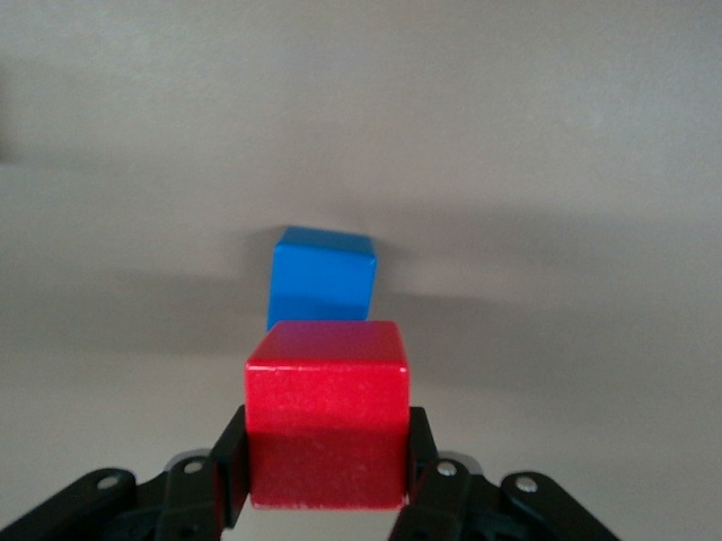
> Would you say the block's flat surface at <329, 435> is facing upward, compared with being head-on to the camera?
No.
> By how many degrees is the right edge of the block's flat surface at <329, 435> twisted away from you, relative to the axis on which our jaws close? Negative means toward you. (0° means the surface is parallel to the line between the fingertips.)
0
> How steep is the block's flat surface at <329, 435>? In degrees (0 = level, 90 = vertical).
11 deg.
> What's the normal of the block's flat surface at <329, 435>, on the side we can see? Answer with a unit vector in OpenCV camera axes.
x=-0.01, y=0.11, z=-0.99
